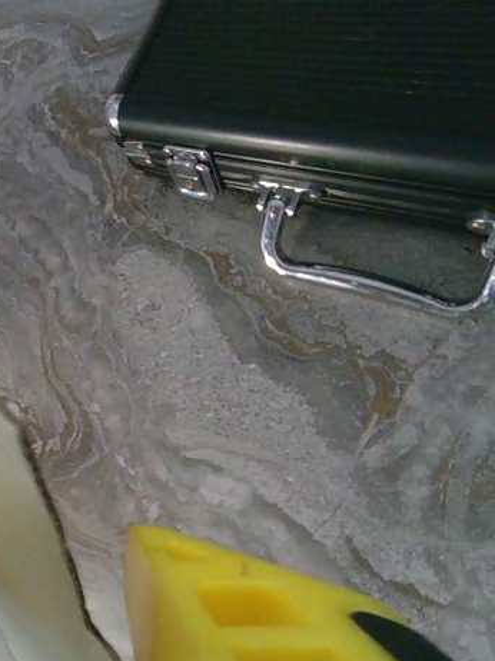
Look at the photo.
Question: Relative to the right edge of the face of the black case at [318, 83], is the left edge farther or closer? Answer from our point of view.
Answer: farther

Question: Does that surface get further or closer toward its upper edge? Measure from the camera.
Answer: further

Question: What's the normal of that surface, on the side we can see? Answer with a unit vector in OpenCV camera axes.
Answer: (-0.17, -0.28, -0.94)

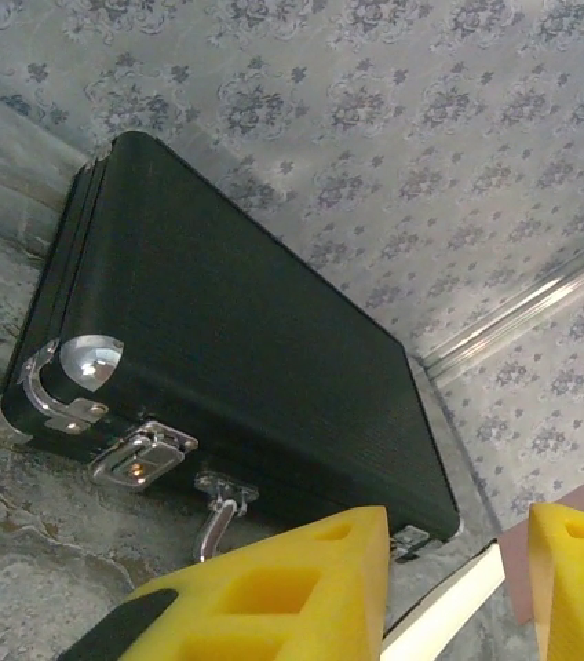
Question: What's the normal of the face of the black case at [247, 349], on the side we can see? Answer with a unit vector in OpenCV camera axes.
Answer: (0.73, -0.53, -0.43)

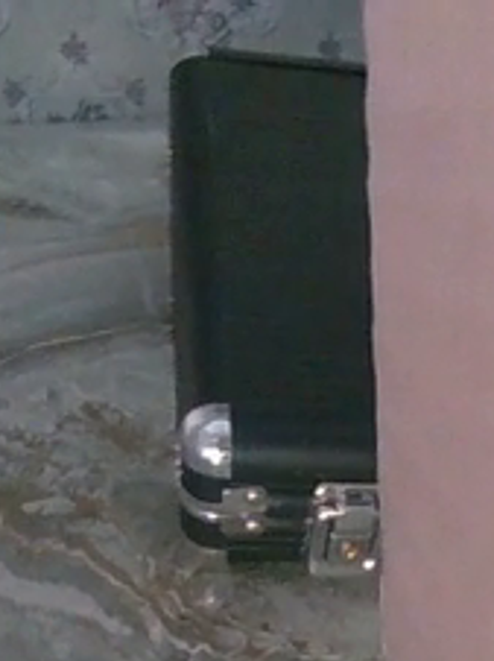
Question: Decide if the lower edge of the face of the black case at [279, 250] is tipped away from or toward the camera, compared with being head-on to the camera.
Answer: toward

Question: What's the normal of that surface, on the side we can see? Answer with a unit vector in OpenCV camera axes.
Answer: (0.05, -0.74, -0.67)

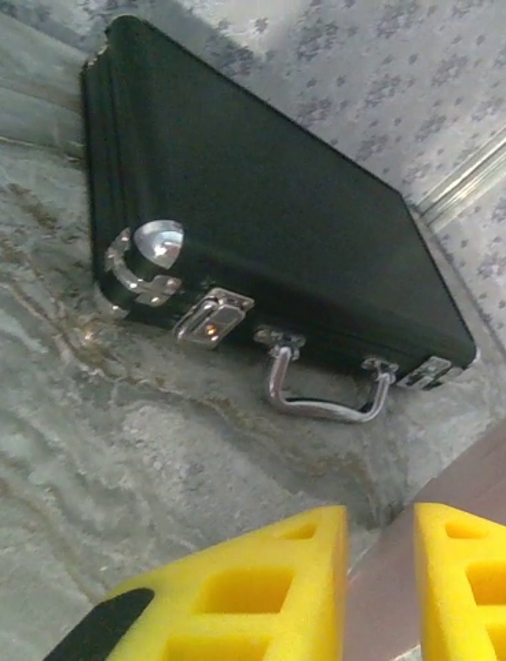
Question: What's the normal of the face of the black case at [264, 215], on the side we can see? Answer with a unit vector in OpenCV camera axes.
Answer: (0.60, -0.53, -0.60)

